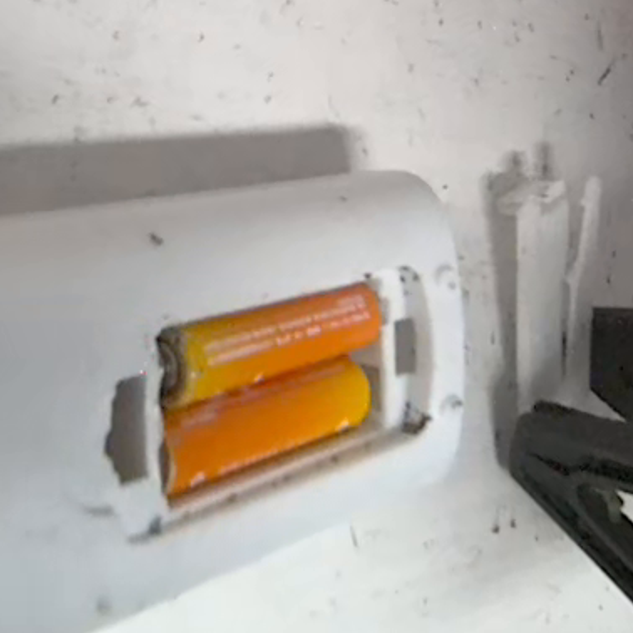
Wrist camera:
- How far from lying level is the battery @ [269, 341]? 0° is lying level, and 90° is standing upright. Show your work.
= Ends: right [382, 308]; left [156, 375]
Axis, left to right (right, down, forward): [0.64, -0.18, 0.74]
Up: [0.78, 0.10, -0.62]
Result: 1°.
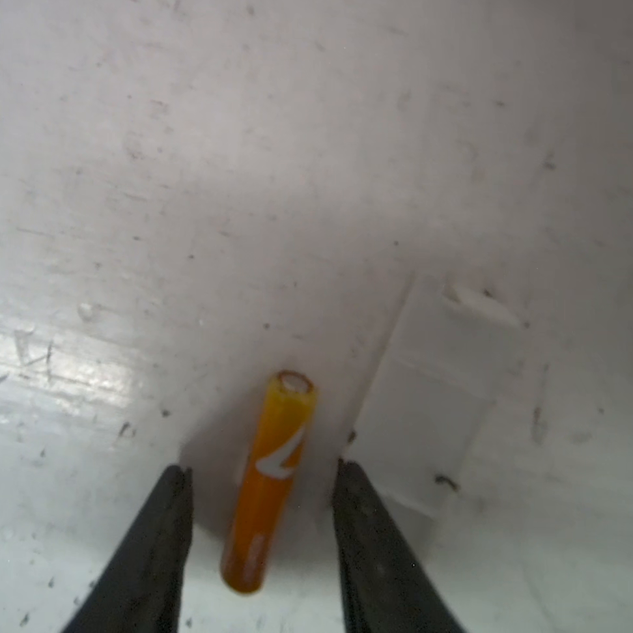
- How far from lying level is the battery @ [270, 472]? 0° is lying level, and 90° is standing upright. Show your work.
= Ends: upper [300, 373]; lower [234, 589]
Axis, lower to upper (right, down, forward): [0.31, -0.91, -0.29]
Up: [0.15, 0.33, -0.93]
Result: 1°.
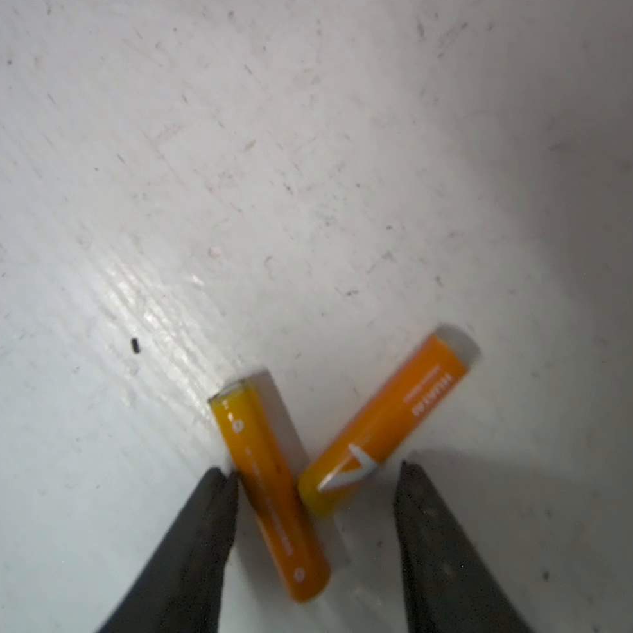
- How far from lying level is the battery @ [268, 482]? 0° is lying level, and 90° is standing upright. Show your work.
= Ends: lower [314, 596]; upper [229, 385]
Axis, upper to lower (right, down, forward): [0.40, 0.91, 0.12]
Up: [-0.04, 0.16, -0.99]
Result: 0°.
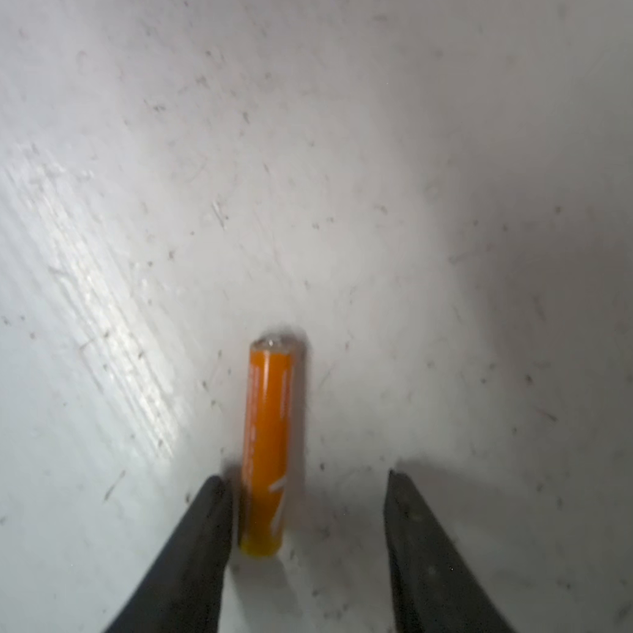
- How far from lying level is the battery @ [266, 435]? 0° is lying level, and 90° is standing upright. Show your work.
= Ends: upper [273, 333]; lower [258, 556]
Axis, lower to upper (right, down, forward): [0.08, -0.98, -0.16]
Up: [0.08, 0.17, -0.98]
Result: 0°.
